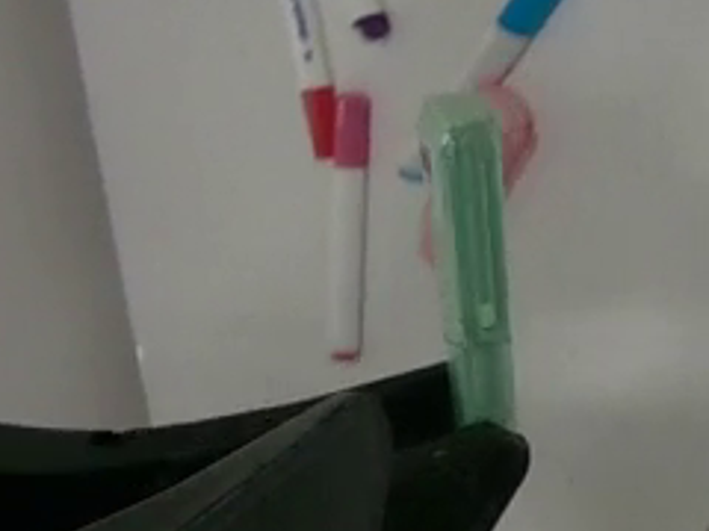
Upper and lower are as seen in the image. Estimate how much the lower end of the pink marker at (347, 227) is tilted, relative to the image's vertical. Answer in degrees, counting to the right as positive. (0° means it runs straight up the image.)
-2
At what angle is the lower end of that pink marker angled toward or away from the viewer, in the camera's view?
25° away
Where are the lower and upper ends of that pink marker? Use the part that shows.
(342, 361) and (353, 92)
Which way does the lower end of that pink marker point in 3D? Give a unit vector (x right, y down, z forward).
(-0.04, 0.89, 0.45)
